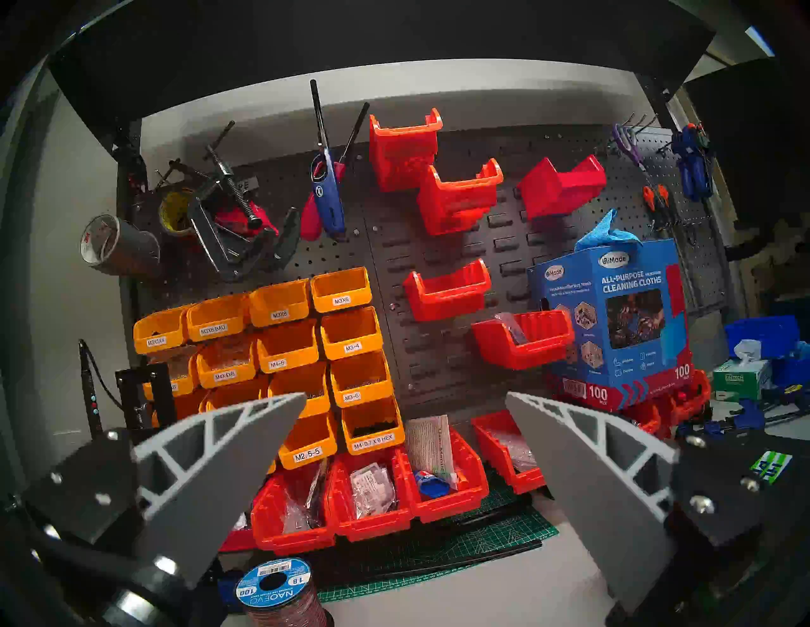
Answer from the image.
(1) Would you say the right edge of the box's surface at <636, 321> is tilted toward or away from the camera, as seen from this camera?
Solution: Away.
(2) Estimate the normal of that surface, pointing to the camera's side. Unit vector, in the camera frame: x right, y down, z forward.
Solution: [0.12, -0.02, -0.99]
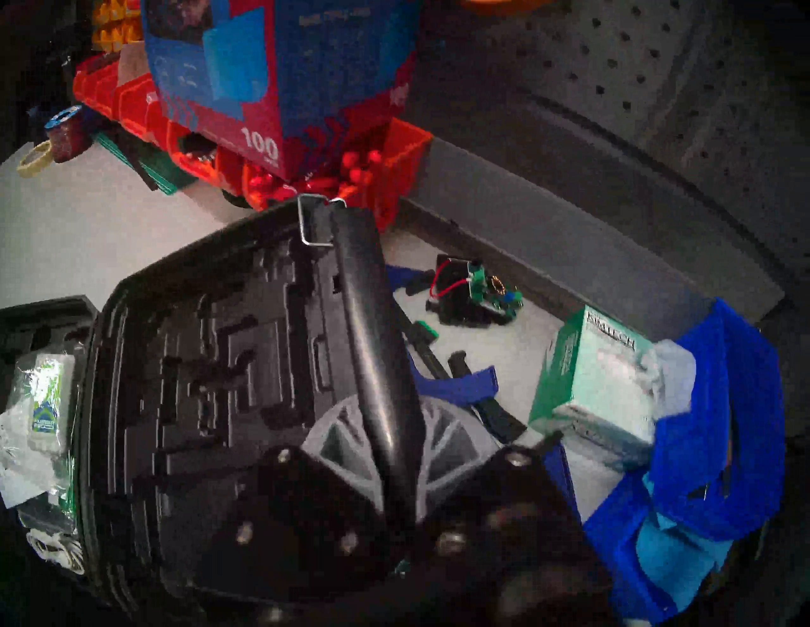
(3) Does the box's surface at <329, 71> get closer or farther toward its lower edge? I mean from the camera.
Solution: Farther.
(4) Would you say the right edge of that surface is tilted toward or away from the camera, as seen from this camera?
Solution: Away.
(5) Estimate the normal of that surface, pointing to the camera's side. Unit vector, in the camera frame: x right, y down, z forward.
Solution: [0.81, 0.55, -0.22]
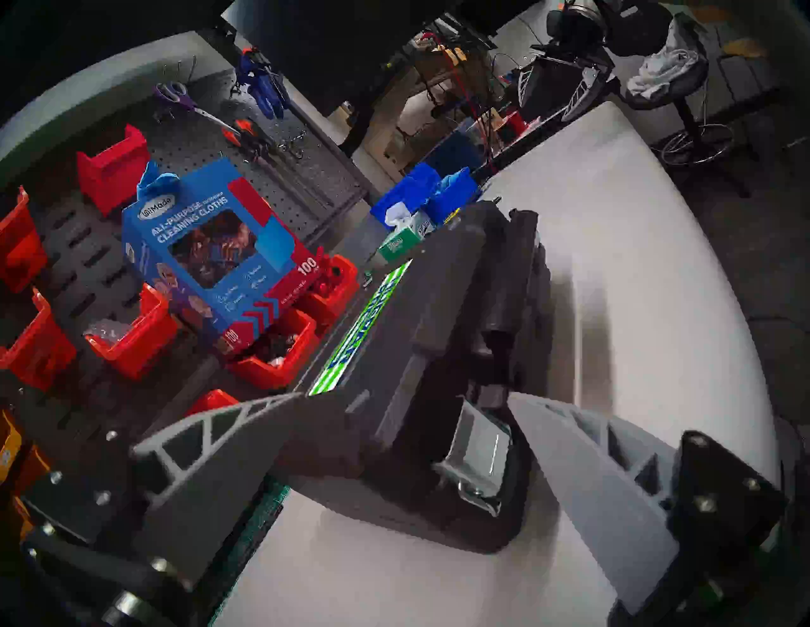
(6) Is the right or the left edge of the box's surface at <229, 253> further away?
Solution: Right.
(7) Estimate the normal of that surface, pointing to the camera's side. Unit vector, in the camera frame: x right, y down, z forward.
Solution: [0.68, -0.25, -0.69]
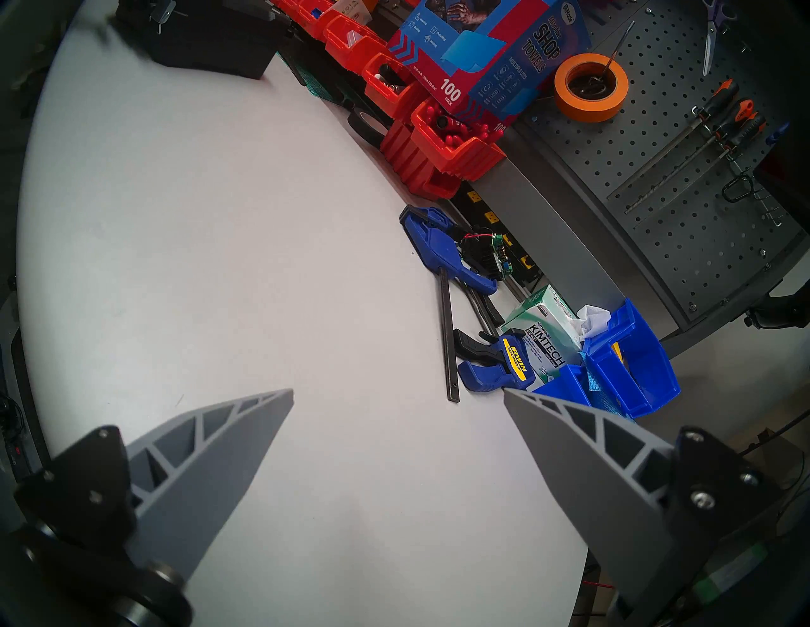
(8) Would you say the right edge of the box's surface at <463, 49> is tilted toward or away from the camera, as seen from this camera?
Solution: Toward.
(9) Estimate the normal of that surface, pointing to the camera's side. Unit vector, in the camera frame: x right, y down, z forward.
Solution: [-0.58, 0.25, -0.78]
